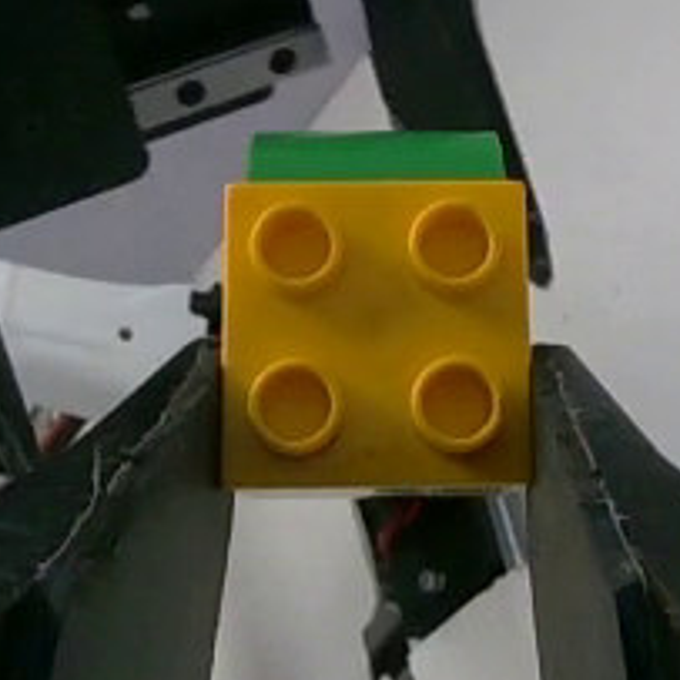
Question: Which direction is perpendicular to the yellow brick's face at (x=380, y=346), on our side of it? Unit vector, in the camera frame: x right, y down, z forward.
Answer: x=-0.06, y=-0.07, z=-1.00

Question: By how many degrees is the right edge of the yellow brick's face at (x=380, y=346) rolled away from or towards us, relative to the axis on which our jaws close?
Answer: 1° away from us

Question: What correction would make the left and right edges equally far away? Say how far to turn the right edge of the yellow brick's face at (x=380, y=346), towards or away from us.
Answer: Turn it 2° away from us

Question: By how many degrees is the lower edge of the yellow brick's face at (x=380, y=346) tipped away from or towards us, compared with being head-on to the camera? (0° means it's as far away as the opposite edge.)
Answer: 4° towards us

